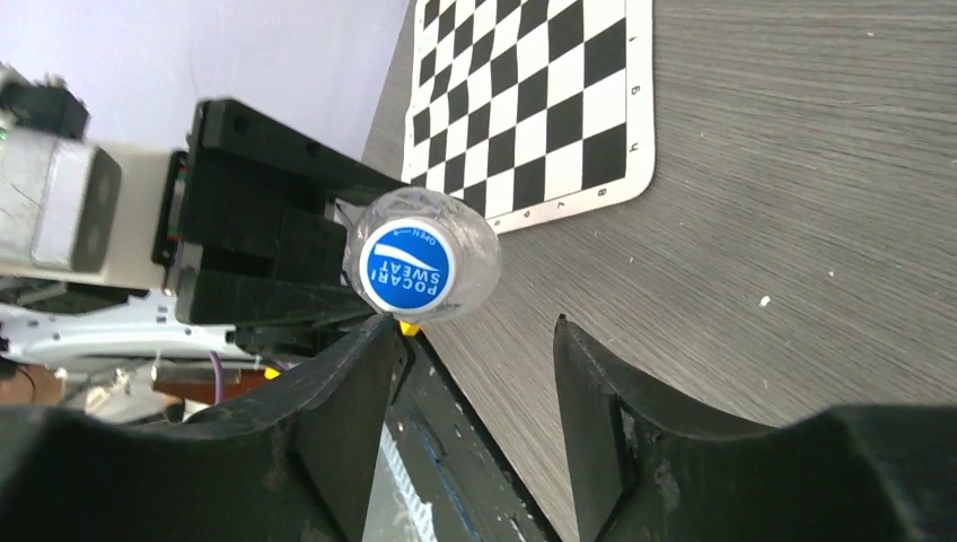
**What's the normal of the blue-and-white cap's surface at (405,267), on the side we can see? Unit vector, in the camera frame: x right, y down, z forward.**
x=0.04, y=0.08, z=-1.00

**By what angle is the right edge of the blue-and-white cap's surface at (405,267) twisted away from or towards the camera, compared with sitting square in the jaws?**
away from the camera by 3 deg

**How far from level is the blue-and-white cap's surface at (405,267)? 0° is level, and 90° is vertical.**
58 deg

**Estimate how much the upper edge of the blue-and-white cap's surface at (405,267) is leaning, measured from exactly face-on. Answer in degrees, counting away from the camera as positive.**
-4

